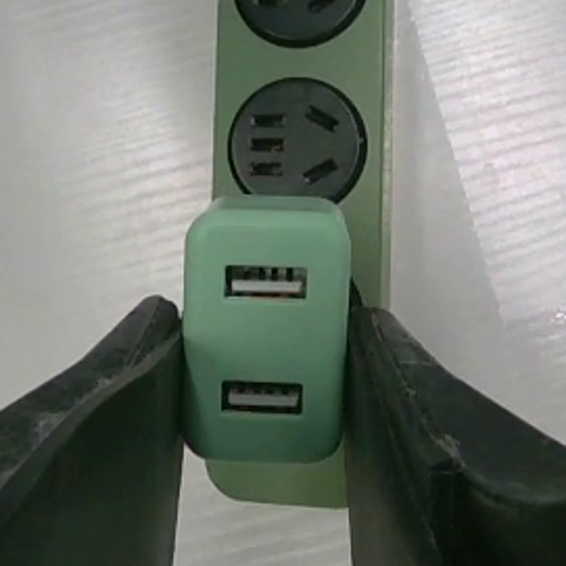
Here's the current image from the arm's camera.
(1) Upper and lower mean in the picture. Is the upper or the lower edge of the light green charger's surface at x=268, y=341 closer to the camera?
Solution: Upper
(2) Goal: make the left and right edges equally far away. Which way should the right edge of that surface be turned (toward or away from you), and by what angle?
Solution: Turn it 2° away from me
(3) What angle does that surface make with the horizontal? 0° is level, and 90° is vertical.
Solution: 12°
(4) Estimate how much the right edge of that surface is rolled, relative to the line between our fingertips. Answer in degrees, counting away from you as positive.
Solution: -1
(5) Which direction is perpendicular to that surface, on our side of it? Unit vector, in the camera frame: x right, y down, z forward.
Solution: x=-0.02, y=0.14, z=-0.99
